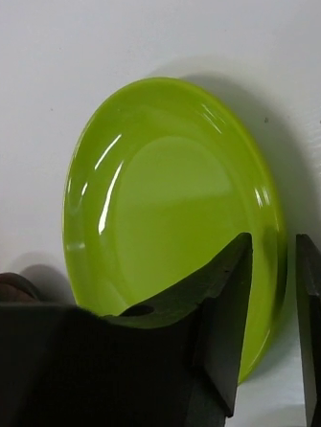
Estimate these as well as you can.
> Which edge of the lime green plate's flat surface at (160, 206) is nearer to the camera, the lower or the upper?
upper
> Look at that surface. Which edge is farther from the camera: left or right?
left
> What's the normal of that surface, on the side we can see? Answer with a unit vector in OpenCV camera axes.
[-0.77, 0.12, -0.63]
